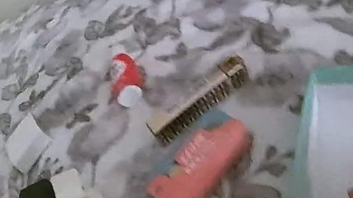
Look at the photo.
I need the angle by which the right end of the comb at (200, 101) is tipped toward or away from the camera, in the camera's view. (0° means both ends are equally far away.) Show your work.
Ends: right (246, 65); left (157, 140)
Axis, left to right (right, down, forward): [0.78, -0.62, 0.09]
Result: Away by 8°.
